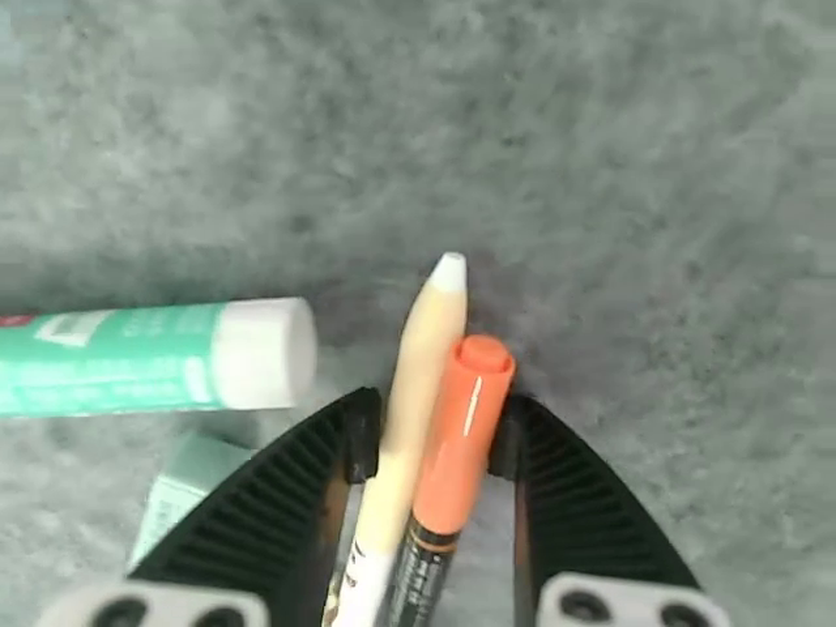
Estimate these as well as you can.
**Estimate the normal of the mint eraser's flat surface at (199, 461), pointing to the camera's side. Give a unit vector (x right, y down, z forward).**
(0.29, -0.68, -0.68)

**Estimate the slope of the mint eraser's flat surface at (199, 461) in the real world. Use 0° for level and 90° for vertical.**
71°

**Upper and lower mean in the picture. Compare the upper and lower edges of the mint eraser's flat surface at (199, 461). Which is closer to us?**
The lower edge

